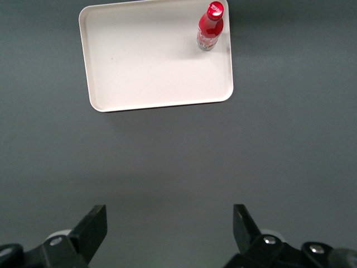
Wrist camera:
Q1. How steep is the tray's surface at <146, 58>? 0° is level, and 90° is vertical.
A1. 1 deg

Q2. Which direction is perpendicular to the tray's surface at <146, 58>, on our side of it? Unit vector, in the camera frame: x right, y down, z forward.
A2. [-0.01, 0.12, -0.99]

